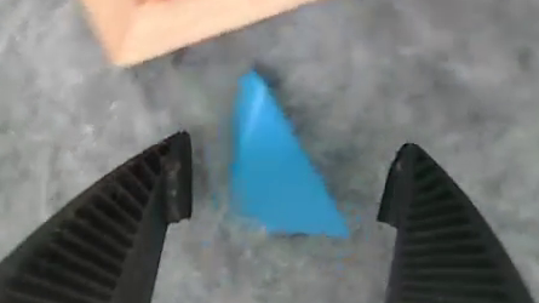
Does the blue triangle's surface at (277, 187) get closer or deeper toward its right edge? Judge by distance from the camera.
Deeper
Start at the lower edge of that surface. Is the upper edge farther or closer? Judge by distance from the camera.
Closer
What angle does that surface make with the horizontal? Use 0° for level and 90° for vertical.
1 degree
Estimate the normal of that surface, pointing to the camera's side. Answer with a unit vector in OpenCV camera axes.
(0.19, 0.50, -0.85)
